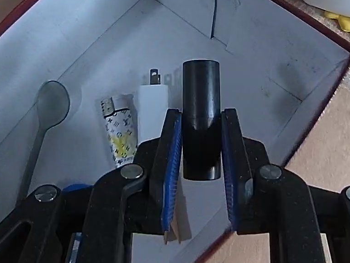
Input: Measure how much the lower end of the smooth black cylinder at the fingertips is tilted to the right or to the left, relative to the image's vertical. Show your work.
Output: Ends: lower (202, 180); upper (200, 60)
Result: to the right by 1°
